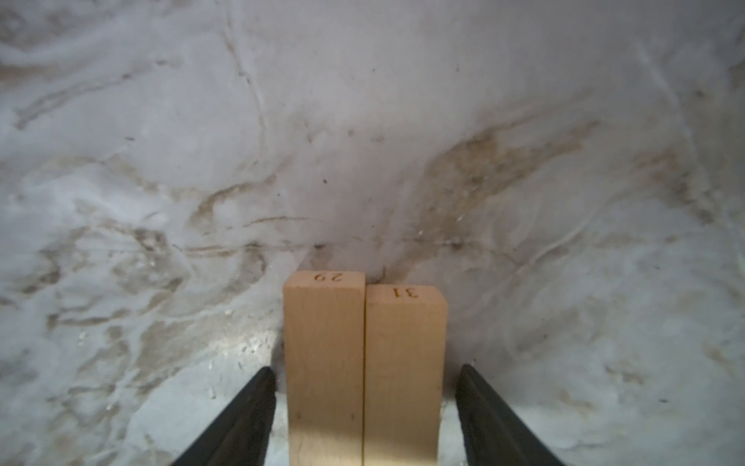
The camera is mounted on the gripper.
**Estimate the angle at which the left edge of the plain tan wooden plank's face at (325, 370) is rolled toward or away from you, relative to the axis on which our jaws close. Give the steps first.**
Normal (right, down, forward): x=0.02, y=0.17, z=-0.99
Line between the fingertips: x=1.00, y=0.00, z=0.03
Result: 1° away.

